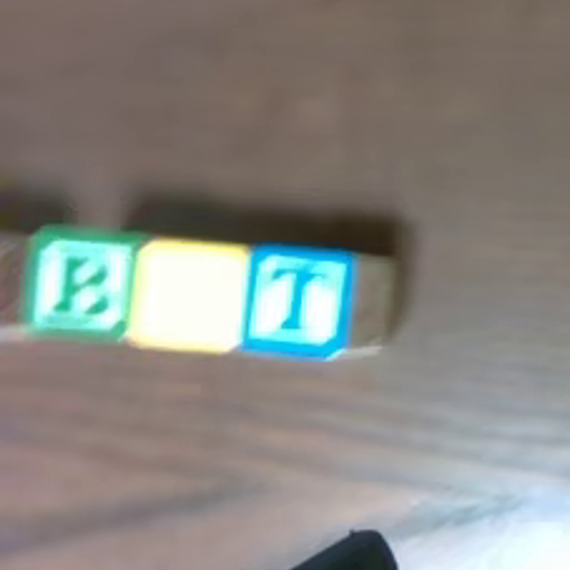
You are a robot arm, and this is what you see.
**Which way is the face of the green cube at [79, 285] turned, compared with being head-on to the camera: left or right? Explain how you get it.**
Normal (right, down, forward): [-0.48, -0.05, -0.87]
Result: Left

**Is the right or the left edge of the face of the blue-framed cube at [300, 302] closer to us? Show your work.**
Normal (right, down, forward): [-0.52, -0.01, -0.86]
Result: The right edge

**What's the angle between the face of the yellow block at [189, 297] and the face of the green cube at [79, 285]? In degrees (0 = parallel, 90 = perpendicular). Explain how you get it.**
Normal (right, down, forward): [-0.49, -0.04, -0.87]
Other normal: [-0.48, -0.05, -0.87]
Result: 1°

